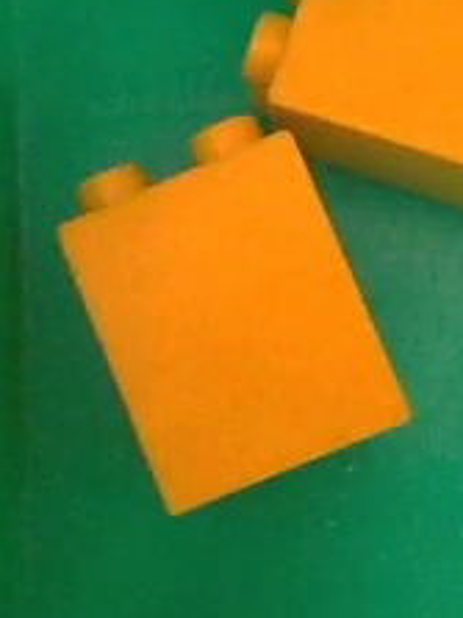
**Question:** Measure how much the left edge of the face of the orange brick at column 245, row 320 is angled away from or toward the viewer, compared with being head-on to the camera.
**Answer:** 2° away

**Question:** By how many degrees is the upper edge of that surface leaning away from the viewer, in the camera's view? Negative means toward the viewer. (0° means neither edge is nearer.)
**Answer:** 2

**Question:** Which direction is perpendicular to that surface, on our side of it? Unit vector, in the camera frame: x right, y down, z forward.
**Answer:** x=-0.06, y=-0.04, z=-1.00

